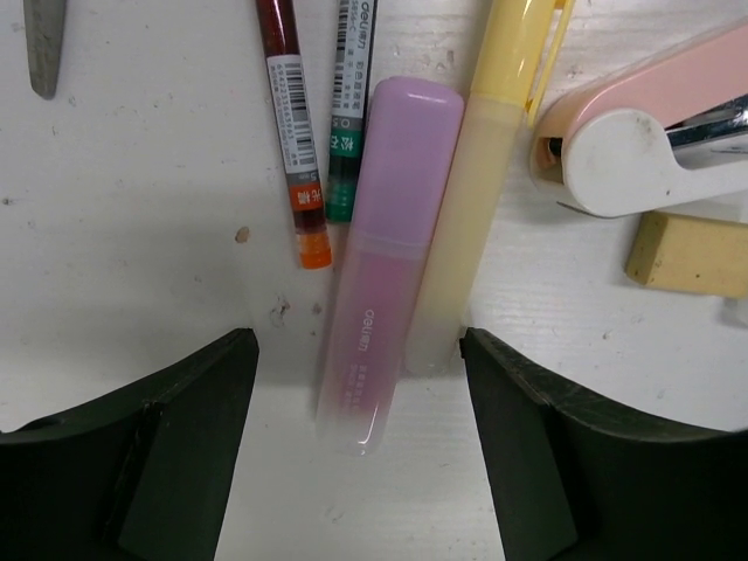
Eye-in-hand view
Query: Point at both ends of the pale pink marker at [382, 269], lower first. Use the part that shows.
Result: [342, 452] and [424, 80]
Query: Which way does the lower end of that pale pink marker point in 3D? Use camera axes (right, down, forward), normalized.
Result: x=-0.20, y=0.91, z=0.36
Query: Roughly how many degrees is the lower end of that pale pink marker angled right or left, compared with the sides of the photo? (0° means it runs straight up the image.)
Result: 12 deg left
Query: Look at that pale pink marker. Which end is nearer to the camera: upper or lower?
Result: the upper end
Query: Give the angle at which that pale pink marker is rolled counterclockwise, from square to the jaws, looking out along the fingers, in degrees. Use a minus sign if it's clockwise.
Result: -14
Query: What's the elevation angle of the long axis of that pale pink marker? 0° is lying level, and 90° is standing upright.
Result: 3 deg
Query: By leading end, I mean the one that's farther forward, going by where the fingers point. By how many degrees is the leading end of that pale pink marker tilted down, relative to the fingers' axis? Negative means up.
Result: -61
